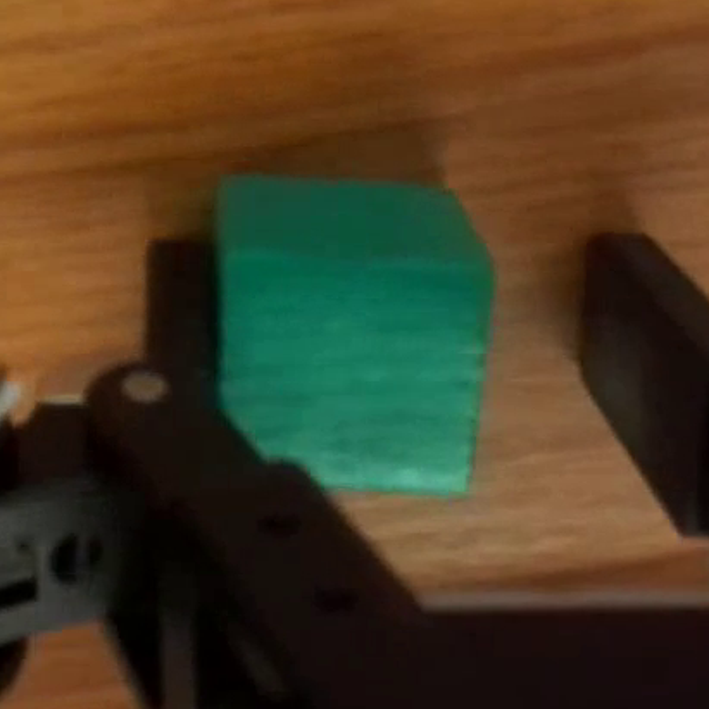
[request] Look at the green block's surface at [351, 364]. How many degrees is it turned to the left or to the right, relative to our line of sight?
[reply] To the right by 4 degrees.
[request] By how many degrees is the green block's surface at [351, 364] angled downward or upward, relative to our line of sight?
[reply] Downward by 21 degrees.
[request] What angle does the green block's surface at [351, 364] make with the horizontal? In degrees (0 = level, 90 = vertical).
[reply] 5 degrees.
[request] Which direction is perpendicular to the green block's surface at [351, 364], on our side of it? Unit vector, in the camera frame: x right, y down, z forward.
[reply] x=0.06, y=0.35, z=-0.93
